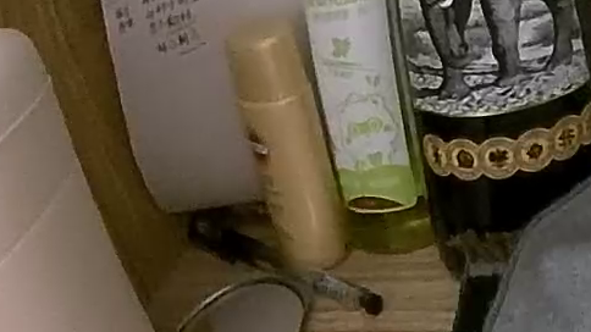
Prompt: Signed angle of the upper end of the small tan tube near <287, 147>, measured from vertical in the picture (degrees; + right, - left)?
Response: -12

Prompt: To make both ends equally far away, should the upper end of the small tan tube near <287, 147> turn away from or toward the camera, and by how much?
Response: turn it 23 degrees away from the camera

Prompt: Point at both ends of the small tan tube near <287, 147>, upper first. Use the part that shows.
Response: <265, 19> and <320, 273>

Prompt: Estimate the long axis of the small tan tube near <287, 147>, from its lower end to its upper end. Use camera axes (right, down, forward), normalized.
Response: (-0.26, -0.88, -0.40)

